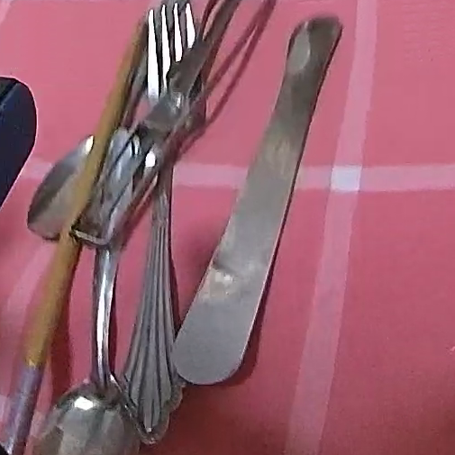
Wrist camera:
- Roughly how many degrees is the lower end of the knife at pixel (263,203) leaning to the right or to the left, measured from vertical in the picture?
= 19 deg left.
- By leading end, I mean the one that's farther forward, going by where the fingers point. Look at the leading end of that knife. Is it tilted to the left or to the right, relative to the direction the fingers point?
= Right.
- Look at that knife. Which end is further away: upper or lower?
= Upper.
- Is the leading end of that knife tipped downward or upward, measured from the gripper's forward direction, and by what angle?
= 18 deg up.
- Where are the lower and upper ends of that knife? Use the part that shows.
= (197,385) and (323,14)
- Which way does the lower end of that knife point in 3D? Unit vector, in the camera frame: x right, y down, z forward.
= x=-0.31, y=0.86, z=-0.41
